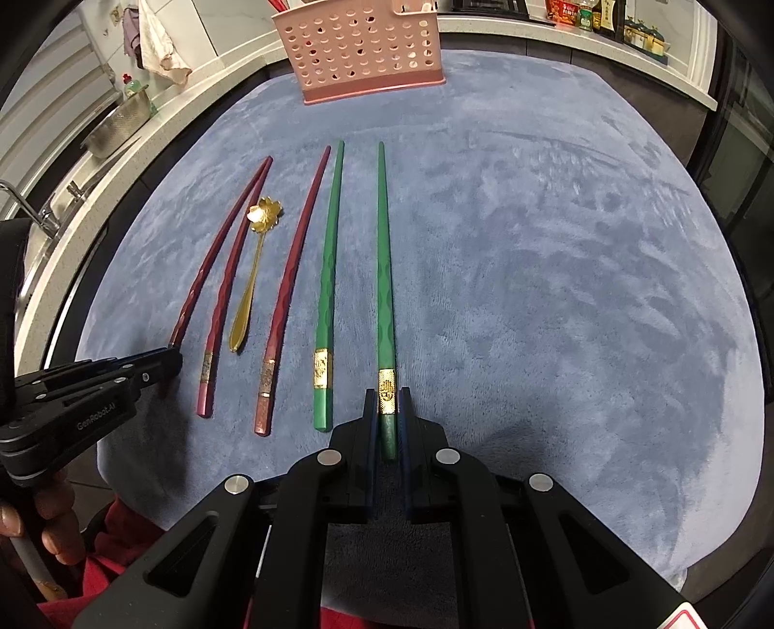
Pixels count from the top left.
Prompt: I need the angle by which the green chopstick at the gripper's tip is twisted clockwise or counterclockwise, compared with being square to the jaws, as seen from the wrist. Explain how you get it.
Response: Ends: upper (381, 142); lower (389, 461)
Axis, lower to upper (right, down, forward): [-0.03, -0.86, 0.51]
Fingers: [0.00, -0.22, 0.98]
Result: CCW by 2°

